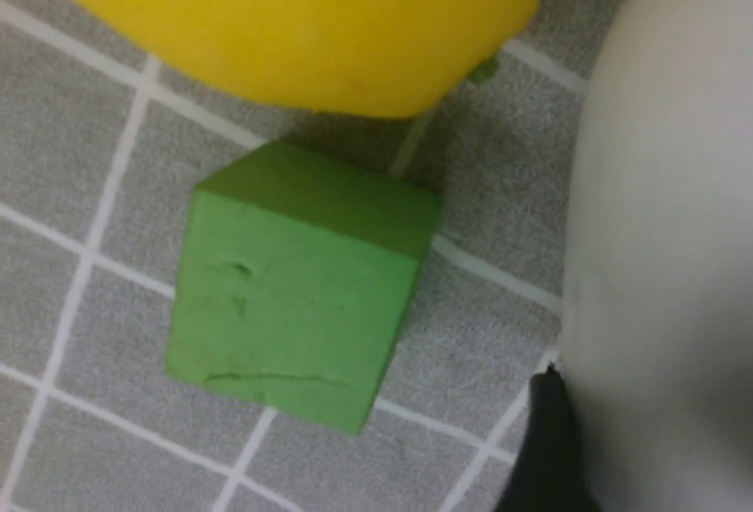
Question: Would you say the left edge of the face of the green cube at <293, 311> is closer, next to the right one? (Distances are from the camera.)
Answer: no

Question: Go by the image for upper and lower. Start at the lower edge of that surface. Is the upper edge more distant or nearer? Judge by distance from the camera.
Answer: nearer

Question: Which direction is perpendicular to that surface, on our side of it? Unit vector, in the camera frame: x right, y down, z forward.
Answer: [-0.19, 0.36, -0.92]

